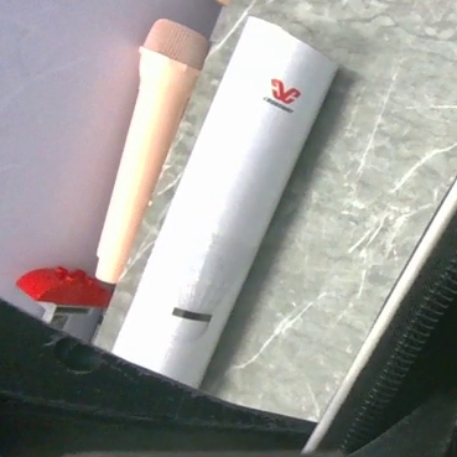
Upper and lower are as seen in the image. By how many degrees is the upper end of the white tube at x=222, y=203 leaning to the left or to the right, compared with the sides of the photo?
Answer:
To the right by 23 deg
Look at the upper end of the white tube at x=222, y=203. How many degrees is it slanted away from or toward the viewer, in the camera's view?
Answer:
Toward the viewer by 10 deg
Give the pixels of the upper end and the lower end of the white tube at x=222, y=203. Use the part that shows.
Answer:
x=294, y=35 and x=149, y=375
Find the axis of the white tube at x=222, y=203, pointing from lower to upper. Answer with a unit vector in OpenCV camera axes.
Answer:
[0.37, -0.91, -0.20]
